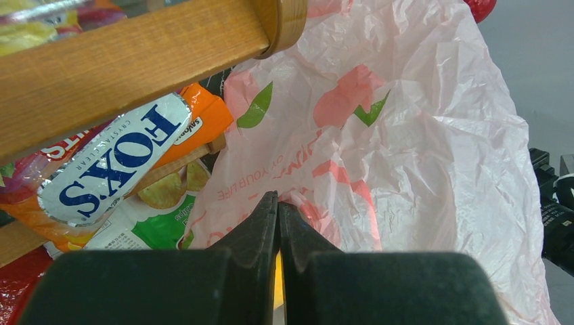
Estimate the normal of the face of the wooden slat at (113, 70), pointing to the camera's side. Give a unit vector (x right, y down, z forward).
[0.46, -0.02, -0.89]

